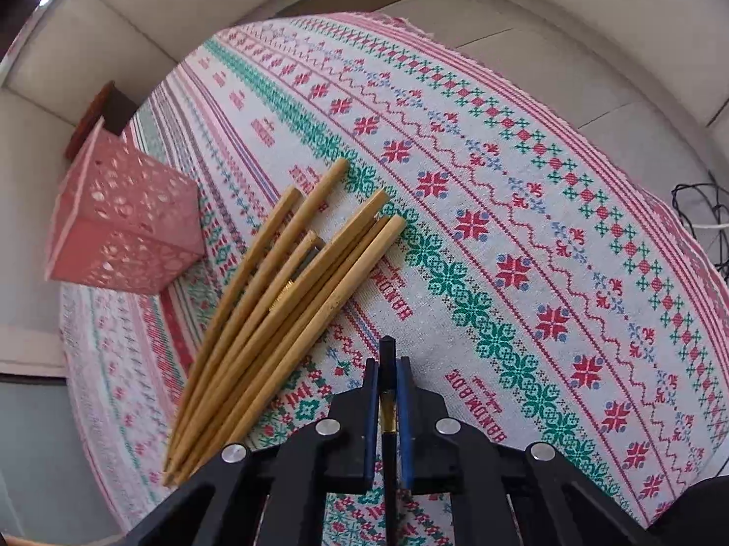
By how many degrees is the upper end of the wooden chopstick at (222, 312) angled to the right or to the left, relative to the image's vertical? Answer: right by 26°
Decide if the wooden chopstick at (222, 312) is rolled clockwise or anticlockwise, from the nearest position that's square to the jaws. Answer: clockwise
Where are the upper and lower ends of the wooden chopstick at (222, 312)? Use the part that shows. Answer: (296, 188) and (169, 445)
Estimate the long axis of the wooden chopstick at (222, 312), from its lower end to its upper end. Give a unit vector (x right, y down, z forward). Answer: x=0.54, y=-0.84, z=0.00
